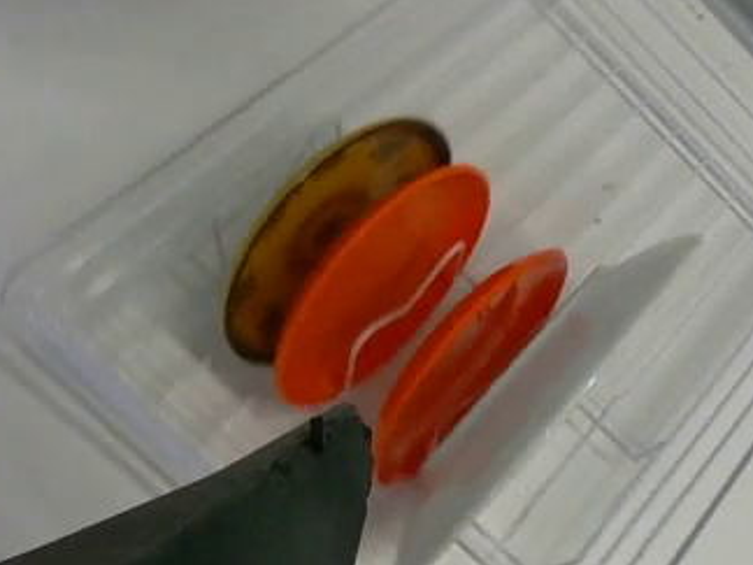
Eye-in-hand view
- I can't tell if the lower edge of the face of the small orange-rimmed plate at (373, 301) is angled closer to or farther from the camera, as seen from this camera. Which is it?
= Farther.
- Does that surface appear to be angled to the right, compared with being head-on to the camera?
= Yes.
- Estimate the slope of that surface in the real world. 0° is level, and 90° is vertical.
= 59 deg.
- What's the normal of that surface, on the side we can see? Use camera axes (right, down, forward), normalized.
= (0.71, 0.47, -0.53)
